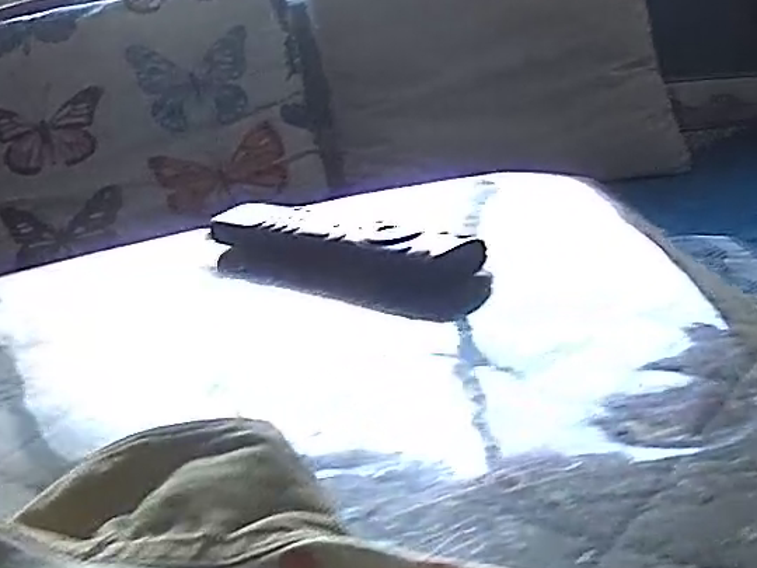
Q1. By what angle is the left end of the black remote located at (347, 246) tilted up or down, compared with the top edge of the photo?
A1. Up by 9 degrees.

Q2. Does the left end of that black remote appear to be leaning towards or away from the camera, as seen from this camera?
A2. Away.

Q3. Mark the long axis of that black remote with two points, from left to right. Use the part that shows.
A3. (209, 227) and (484, 268)

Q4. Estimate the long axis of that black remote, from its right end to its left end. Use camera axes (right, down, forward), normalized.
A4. (-0.71, -0.14, 0.69)

